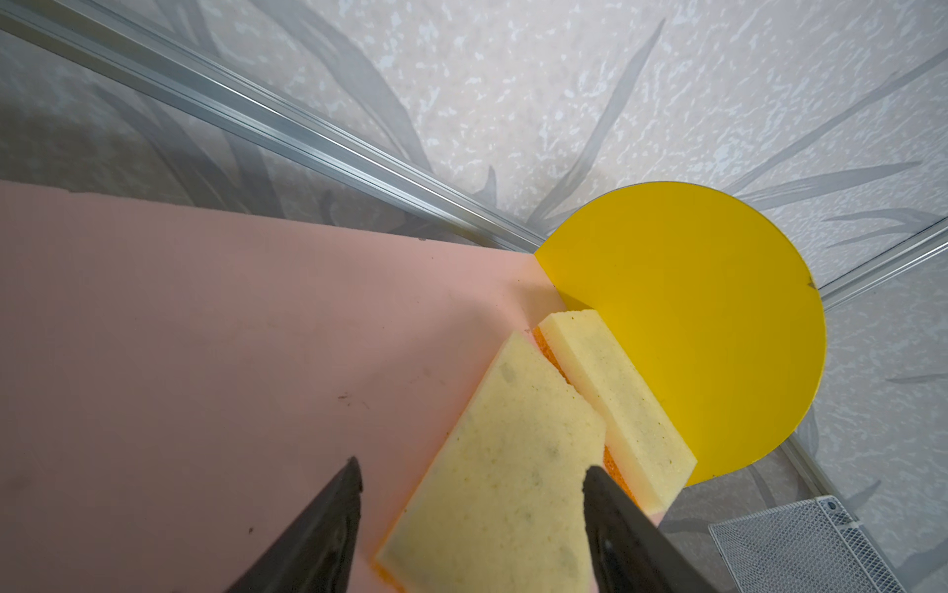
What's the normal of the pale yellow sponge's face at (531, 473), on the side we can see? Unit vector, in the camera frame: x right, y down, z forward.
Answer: (0.55, -0.61, -0.57)
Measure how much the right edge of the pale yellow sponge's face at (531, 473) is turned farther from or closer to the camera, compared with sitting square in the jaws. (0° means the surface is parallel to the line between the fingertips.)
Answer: Farther by 33 degrees.
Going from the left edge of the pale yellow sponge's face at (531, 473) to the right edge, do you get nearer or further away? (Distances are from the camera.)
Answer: Further away.
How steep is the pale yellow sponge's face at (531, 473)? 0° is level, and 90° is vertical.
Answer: 2 degrees.
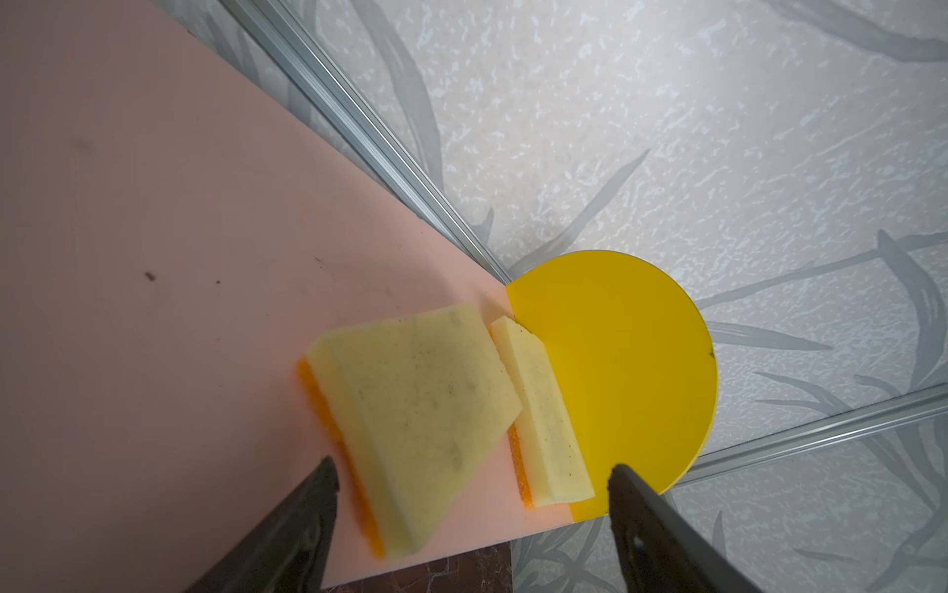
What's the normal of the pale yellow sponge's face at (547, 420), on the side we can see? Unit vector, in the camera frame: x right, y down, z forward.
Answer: (0.78, -0.47, -0.41)
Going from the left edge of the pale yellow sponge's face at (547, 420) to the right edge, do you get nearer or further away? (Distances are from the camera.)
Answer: Further away.
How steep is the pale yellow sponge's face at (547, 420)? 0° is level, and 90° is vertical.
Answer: 1 degree.
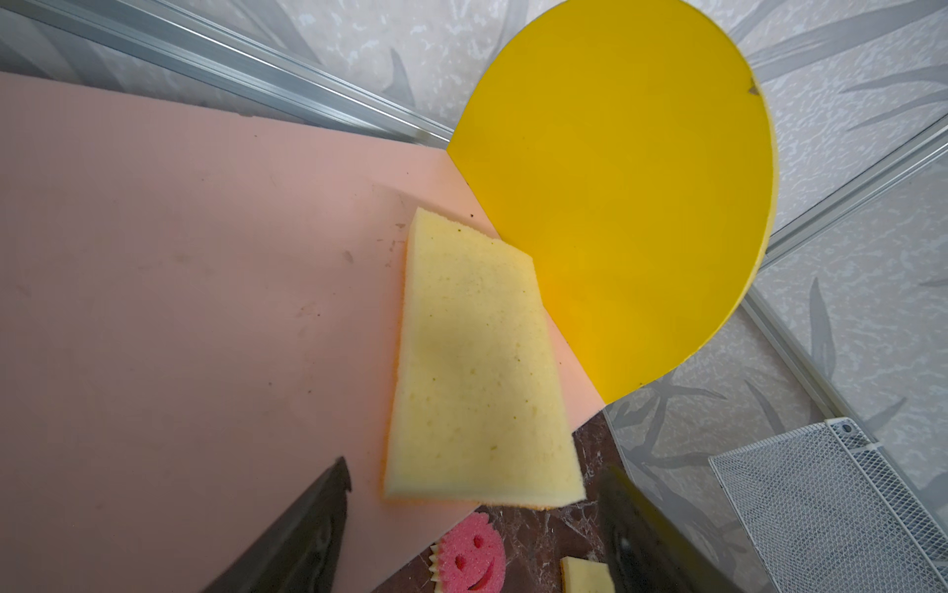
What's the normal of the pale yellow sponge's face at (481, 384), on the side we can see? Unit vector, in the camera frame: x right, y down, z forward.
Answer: (0.45, -0.56, -0.69)
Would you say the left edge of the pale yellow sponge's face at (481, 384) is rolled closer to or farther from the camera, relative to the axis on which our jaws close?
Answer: Closer.
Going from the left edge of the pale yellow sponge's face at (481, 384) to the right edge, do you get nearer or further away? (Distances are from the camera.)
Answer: Further away.
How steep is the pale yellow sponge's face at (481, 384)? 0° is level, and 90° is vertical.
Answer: 2 degrees.
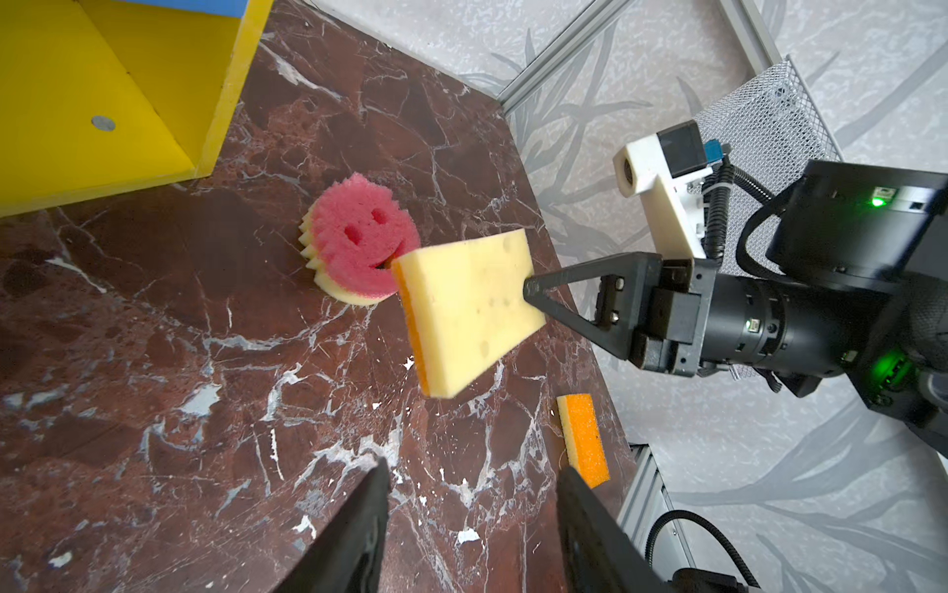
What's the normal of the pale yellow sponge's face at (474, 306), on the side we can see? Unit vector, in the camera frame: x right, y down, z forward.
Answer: (0.66, -0.13, -0.74)
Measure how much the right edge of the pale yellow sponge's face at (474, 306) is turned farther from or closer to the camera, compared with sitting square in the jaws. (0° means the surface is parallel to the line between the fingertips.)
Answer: Farther by 40 degrees.
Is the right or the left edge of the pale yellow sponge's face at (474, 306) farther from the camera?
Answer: Right.
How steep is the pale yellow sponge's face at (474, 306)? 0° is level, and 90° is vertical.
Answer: 13 degrees.
